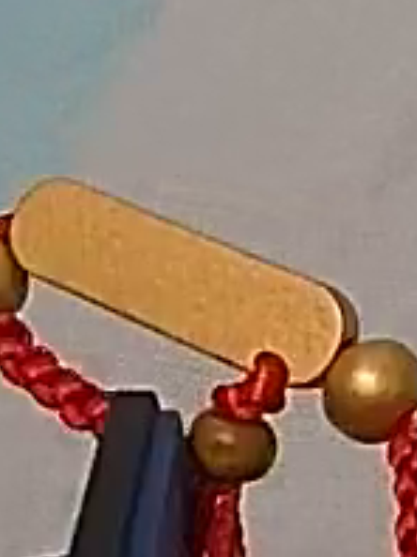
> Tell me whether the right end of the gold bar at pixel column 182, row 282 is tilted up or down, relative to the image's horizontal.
down
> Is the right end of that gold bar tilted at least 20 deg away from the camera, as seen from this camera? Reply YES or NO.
NO
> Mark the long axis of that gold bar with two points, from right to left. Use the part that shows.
column 350, row 349 and column 15, row 213
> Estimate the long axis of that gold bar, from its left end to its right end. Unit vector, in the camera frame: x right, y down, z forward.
x=0.82, y=0.33, z=-0.47
